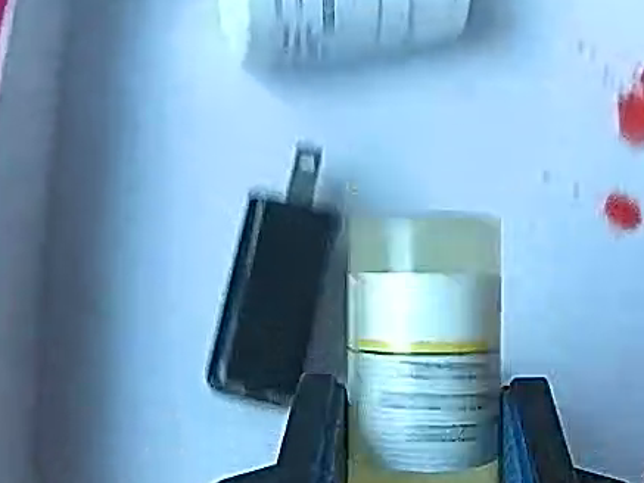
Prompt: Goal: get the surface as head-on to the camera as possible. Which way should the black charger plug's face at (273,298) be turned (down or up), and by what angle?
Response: Turn it 1° down

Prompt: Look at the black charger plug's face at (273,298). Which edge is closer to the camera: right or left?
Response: The left edge

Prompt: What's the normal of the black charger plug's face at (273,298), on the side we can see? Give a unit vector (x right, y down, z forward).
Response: (0.25, -0.08, -0.97)

